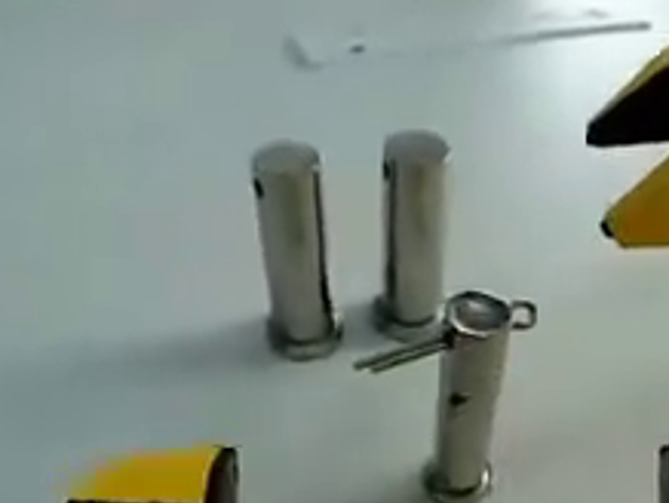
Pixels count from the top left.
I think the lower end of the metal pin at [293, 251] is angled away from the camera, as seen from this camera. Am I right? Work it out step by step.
Ends: lower [308, 359]; upper [281, 142]
Axis, upper to lower (right, down, forward): (0.07, 0.81, 0.58)
Result: yes
